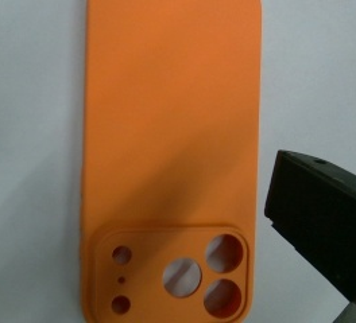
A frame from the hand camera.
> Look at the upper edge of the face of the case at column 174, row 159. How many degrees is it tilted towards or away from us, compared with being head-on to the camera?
0°
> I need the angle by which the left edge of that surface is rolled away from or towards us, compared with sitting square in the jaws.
8° towards
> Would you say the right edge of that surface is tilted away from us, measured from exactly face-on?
yes
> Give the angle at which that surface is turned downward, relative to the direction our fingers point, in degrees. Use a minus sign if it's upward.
-17
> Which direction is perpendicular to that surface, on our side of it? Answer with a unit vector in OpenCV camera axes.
(0.36, 0.01, -0.93)
